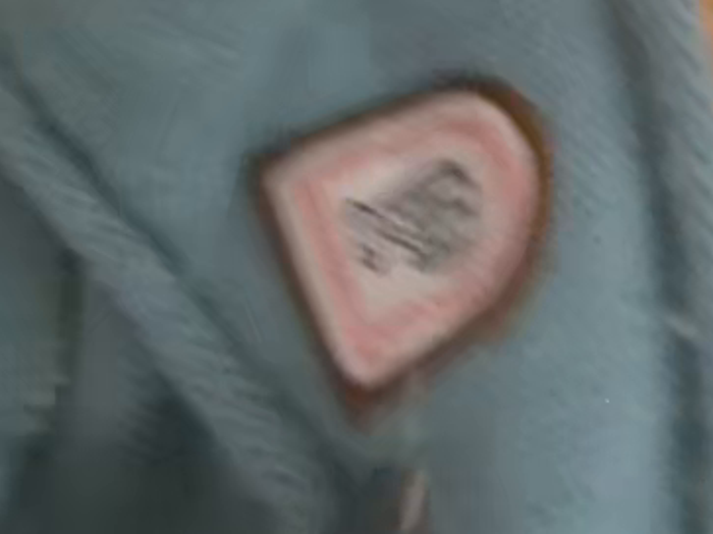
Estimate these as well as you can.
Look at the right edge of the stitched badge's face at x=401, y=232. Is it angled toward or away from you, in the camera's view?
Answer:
Toward
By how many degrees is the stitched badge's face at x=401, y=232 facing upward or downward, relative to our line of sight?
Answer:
10 degrees up
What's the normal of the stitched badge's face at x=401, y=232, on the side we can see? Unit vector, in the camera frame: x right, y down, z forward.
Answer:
[-0.30, -0.15, -0.94]
